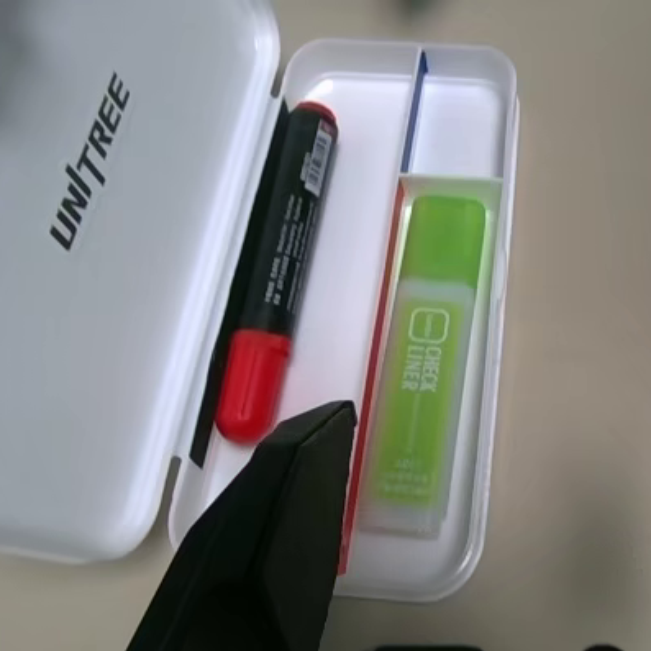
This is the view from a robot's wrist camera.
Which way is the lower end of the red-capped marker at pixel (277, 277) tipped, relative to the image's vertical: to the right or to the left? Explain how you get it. Ends: lower (239, 442); upper (318, 104)
Result: left
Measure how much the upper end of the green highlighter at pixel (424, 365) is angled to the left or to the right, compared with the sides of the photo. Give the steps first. Ends: upper (451, 195); lower (398, 533)
Result: right by 9 degrees
